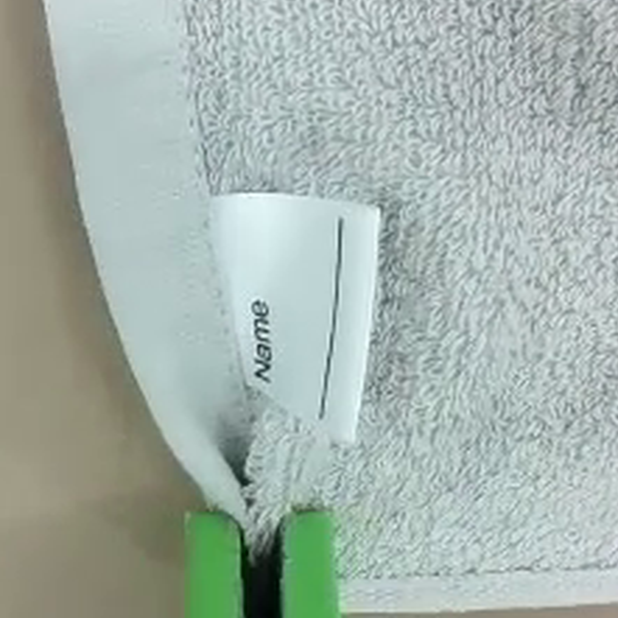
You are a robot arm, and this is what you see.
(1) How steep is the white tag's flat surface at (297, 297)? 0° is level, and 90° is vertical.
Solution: 8 deg
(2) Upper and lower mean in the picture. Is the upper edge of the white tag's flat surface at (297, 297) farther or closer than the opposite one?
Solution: Closer
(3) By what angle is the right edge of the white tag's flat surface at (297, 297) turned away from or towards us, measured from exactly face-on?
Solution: Towards by 6 deg
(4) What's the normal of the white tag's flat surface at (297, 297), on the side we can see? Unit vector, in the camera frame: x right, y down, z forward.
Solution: (-0.09, 0.33, -0.94)
